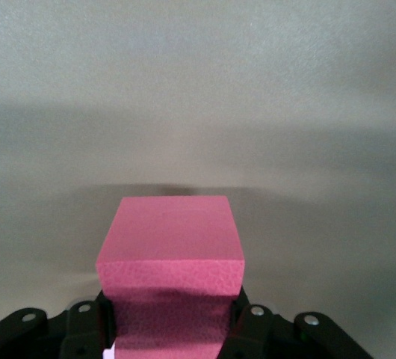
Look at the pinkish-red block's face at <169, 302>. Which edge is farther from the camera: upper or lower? The lower edge.
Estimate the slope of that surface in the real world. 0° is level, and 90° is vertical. 5 degrees.
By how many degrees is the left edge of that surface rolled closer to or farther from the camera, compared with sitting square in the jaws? 2 degrees closer to the camera.
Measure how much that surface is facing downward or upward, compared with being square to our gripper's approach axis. 18 degrees downward.
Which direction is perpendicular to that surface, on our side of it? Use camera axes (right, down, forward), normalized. x=0.04, y=0.39, z=-0.92
